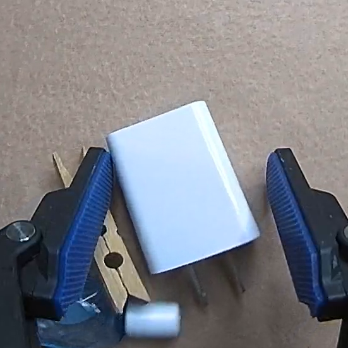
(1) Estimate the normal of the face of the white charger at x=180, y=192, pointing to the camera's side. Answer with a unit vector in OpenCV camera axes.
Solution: [-0.21, -0.09, -0.97]
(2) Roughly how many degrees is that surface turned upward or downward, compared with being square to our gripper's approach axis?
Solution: 37 deg upward
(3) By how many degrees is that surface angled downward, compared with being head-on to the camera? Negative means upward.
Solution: -3
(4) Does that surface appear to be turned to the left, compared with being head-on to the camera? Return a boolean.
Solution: true
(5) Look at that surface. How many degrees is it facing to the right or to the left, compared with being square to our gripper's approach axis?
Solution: 13 deg to the left
